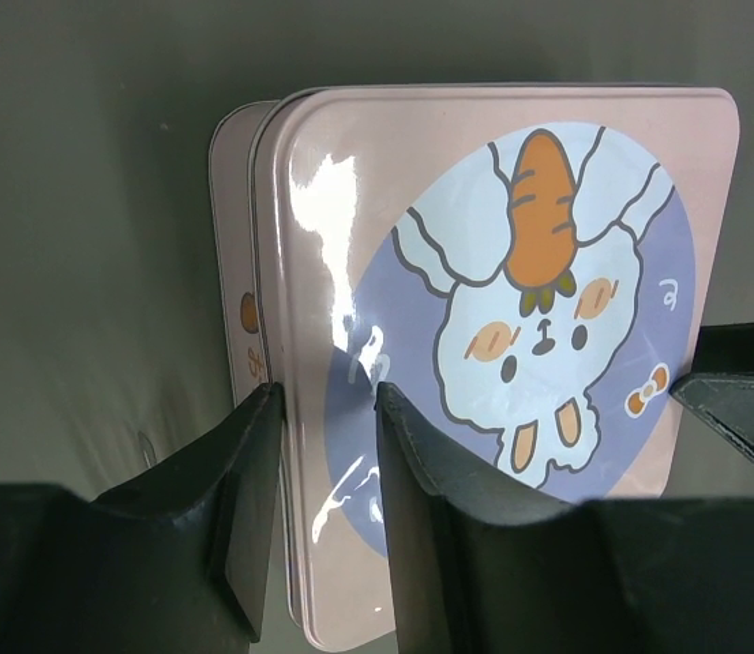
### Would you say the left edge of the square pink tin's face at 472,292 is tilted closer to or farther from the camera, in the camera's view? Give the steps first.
Normal (right, down, forward): x=0.52, y=0.29, z=-0.80
Result: Closer.

